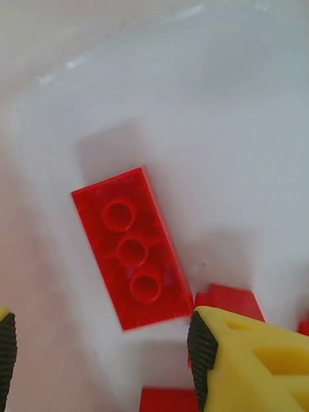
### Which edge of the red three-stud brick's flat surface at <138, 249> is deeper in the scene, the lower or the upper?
the lower edge

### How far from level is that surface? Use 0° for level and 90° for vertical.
5°

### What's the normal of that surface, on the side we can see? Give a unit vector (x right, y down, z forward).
[-0.02, 0.12, -0.99]

